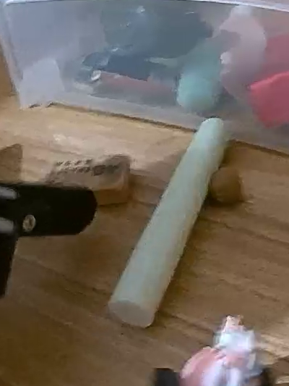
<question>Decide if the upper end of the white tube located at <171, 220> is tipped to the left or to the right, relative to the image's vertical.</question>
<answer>To the right.</answer>
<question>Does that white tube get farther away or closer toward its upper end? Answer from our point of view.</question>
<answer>Farther away.</answer>
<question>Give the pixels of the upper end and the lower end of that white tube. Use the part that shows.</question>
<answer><219, 119> and <126, 323></answer>
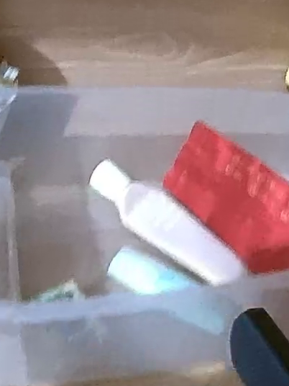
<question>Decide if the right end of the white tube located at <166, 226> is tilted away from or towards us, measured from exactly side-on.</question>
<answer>Towards us.</answer>
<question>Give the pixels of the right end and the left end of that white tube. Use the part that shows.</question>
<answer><238, 283> and <94, 169></answer>
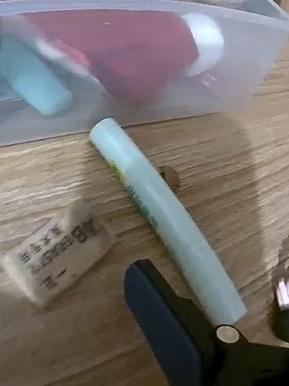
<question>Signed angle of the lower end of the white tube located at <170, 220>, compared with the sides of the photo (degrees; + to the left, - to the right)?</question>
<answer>-34</answer>
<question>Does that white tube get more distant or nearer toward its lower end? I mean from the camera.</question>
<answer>Nearer.</answer>
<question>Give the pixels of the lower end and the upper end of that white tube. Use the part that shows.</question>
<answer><233, 323> and <98, 122></answer>
